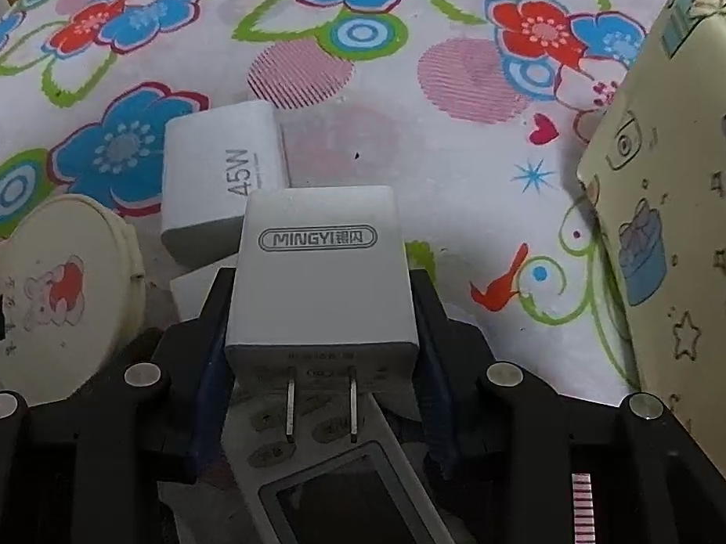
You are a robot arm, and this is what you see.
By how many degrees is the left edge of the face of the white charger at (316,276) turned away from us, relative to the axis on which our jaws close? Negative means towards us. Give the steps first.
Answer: Normal (right, down, forward): x=0.01, y=-0.53, z=-0.85
Line between the fingertips: x=1.00, y=-0.01, z=0.09
Result: 3
